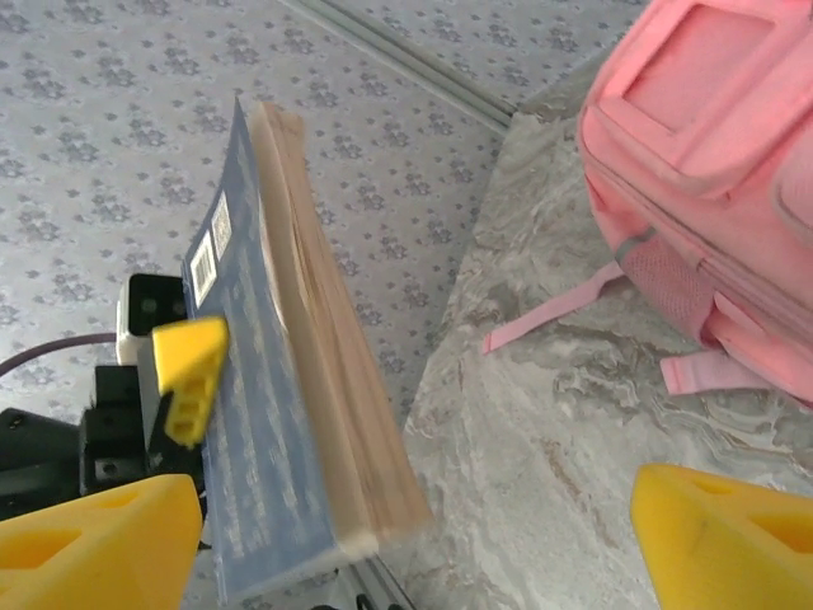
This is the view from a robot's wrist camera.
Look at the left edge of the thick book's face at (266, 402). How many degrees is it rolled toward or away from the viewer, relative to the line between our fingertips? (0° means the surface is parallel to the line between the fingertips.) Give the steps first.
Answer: Normal (right, down, forward): (-0.79, -0.05, -0.61)
Line between the fingertips: (1.00, -0.02, -0.01)
Result: away by 52°
